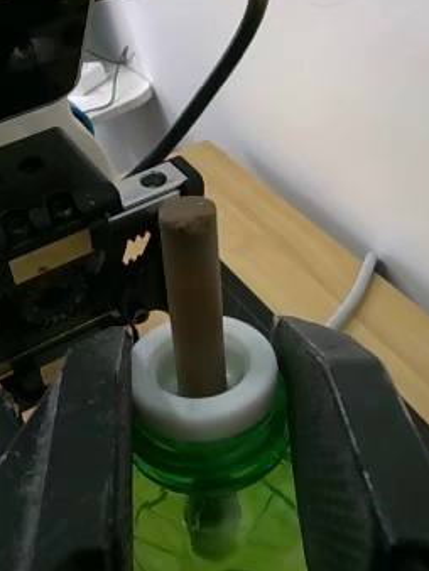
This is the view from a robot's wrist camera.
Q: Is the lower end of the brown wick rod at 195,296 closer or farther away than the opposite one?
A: Farther away.
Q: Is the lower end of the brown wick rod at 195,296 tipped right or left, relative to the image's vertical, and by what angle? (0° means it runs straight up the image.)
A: Right by 5°.
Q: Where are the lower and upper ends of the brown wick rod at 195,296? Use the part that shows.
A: 203,396 and 187,197
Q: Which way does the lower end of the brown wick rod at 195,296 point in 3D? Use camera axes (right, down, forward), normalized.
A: [0.06, 0.88, 0.48]
